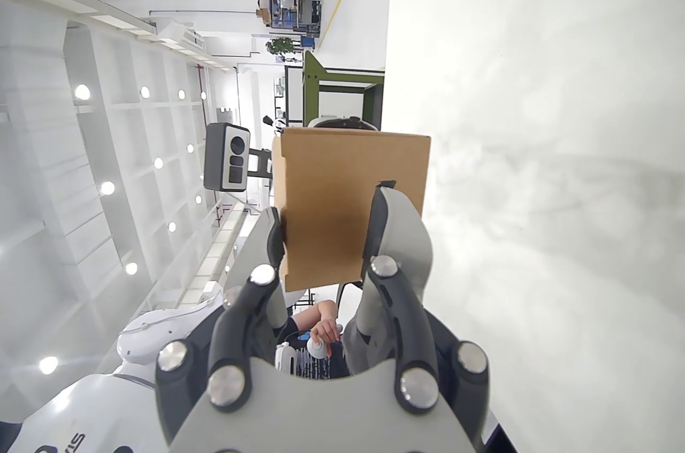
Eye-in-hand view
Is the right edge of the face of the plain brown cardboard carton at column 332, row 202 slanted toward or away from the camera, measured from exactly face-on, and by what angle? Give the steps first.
Normal (right, down, forward): (0.31, 0.34, -0.89)
Result: 16 deg away
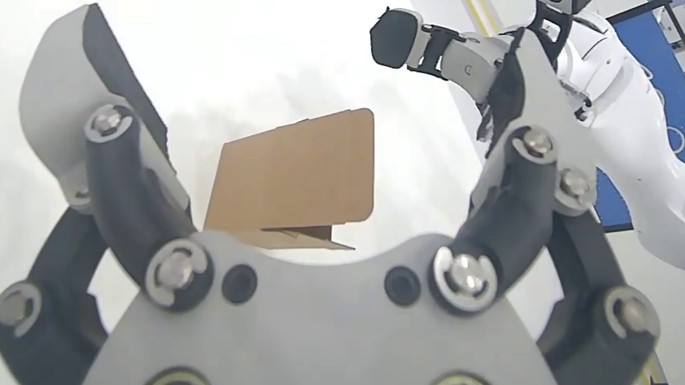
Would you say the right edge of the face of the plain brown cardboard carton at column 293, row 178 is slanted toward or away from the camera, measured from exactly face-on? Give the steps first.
Normal (right, down, forward): (-0.59, -0.27, -0.77)
Result: toward
